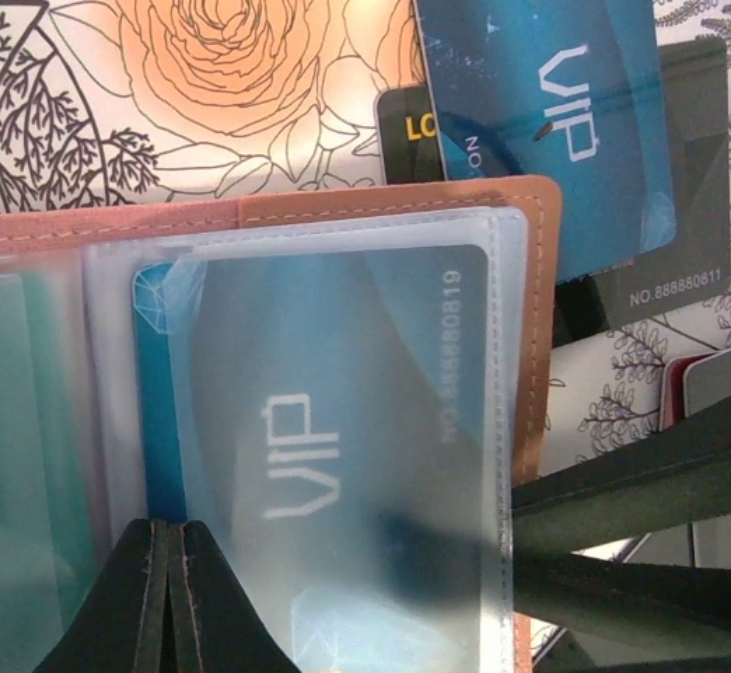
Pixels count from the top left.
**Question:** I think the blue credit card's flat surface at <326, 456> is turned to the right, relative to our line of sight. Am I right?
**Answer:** Yes.

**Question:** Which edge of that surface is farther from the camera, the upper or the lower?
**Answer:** The lower edge.

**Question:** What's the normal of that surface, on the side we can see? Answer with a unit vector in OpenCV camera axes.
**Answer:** [0.43, 0.20, -0.88]

